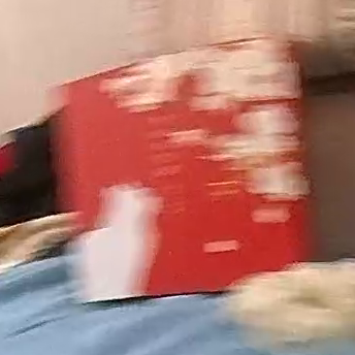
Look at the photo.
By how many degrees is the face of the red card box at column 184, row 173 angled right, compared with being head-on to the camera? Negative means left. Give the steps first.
Normal (right, down, forward): x=-0.47, y=-0.01, z=-0.88
Result: -27

